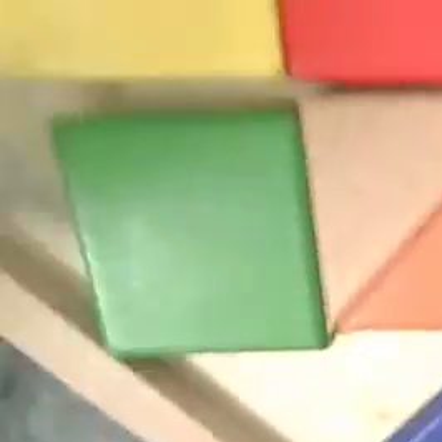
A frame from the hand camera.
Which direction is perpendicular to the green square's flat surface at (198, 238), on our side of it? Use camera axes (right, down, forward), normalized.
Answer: [-0.31, 0.19, -0.93]
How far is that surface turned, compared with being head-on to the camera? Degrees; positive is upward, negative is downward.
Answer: -13
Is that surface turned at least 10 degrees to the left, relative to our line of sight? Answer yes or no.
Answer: yes
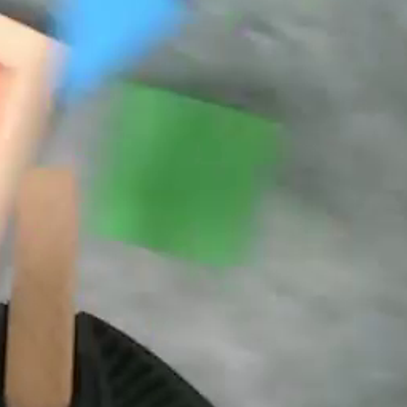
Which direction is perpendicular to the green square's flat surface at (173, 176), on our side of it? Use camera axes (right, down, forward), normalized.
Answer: [0.19, 0.24, -0.95]
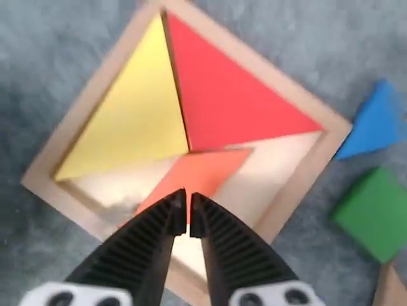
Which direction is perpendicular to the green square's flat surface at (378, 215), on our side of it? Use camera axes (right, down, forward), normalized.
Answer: [-0.01, 0.01, -1.00]
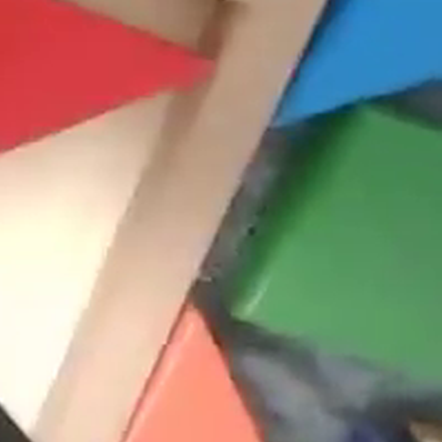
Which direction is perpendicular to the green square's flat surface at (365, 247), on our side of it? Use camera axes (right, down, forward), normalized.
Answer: [0.29, 0.42, -0.86]
